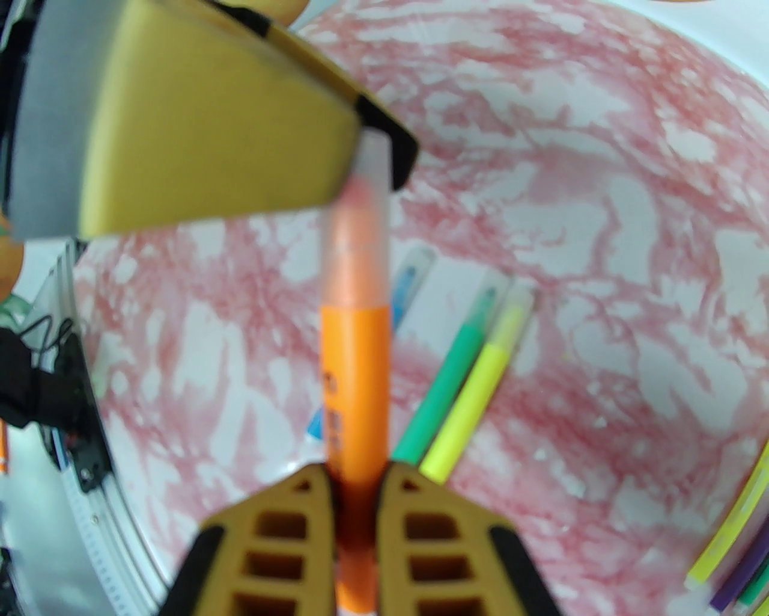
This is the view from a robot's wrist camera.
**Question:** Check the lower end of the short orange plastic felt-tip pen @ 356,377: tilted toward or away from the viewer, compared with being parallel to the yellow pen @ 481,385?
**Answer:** Away.

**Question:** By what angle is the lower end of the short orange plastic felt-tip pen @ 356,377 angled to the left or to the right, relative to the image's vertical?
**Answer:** Left by 1°.

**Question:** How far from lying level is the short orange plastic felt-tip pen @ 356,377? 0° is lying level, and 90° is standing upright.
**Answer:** 27°.

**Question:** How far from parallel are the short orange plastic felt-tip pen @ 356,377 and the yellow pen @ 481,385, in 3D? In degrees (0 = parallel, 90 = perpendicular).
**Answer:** 34°.

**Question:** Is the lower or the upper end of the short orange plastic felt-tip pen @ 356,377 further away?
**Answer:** Lower.

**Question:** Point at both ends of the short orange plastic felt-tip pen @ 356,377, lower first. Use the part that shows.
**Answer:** 352,613 and 360,130

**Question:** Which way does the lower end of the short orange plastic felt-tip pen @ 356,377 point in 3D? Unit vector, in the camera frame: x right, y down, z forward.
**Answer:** [-0.02, 0.99, 0.13]

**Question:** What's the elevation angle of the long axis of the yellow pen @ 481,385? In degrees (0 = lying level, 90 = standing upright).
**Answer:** 3°.

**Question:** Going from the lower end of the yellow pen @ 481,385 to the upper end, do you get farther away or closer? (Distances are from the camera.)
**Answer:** Farther away.

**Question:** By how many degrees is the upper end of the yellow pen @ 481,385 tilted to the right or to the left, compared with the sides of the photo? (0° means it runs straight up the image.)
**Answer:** Right by 27°.

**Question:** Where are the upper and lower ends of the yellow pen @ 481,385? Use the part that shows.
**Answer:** 525,287 and 429,479

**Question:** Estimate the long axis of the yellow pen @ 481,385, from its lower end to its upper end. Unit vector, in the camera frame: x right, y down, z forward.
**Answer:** [0.48, -0.85, 0.21]

